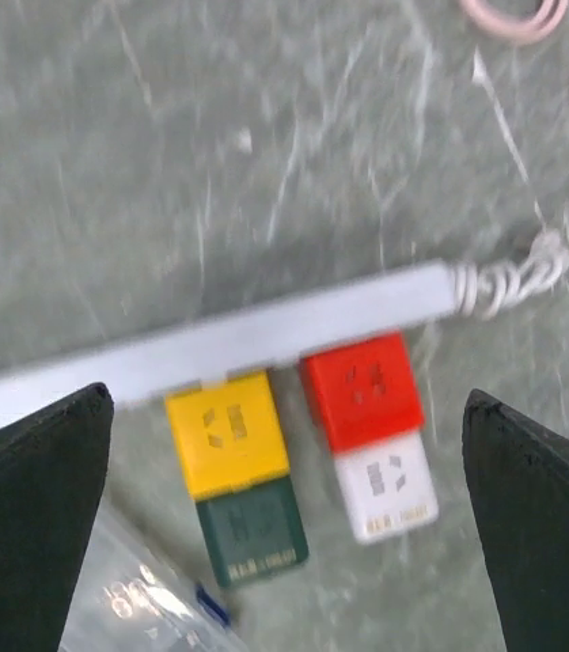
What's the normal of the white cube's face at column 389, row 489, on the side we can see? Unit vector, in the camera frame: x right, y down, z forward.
[0.14, -0.04, -0.99]
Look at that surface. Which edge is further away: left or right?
the right edge
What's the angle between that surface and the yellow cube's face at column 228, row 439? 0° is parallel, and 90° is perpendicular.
1 degree
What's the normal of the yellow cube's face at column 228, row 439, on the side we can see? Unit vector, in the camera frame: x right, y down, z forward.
[0.11, -0.05, -0.99]
